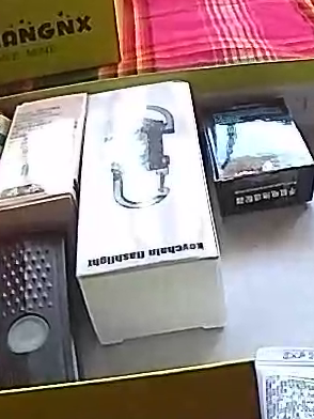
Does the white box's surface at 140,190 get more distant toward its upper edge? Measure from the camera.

Yep

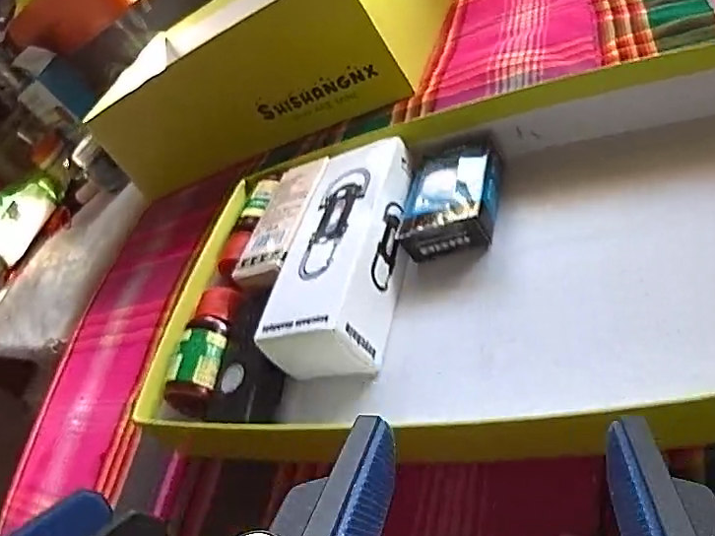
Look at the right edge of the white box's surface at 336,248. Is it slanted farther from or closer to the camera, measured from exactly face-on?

Closer

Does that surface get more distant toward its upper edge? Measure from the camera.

Yep

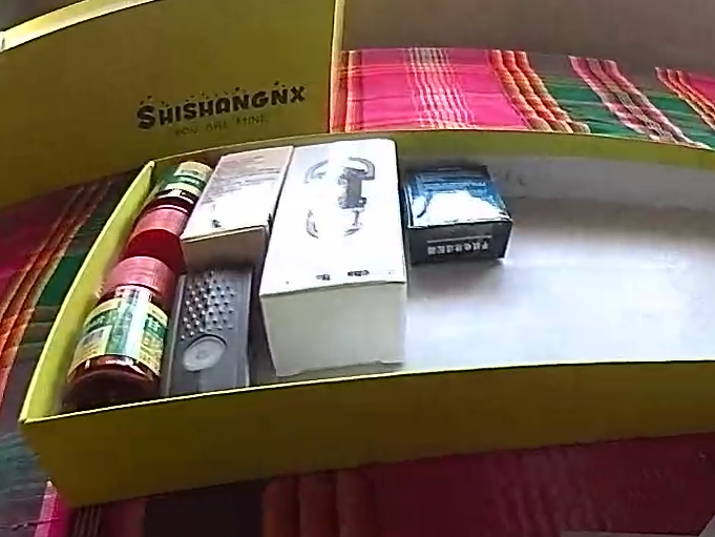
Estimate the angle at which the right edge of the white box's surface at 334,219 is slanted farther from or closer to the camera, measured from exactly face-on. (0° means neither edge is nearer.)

Closer by 6°

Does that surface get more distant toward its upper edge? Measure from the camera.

Yep

